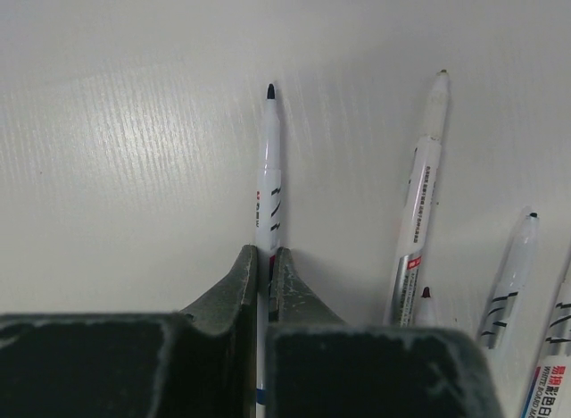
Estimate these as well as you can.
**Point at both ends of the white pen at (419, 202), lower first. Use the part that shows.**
(395, 326) and (443, 70)

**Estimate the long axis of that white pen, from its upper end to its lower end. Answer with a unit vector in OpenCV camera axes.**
x=-0.18, y=0.98, z=0.01

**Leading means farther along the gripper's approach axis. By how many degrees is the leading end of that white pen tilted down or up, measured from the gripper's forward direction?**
Up by 42 deg

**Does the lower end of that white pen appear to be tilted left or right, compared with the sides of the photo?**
Left

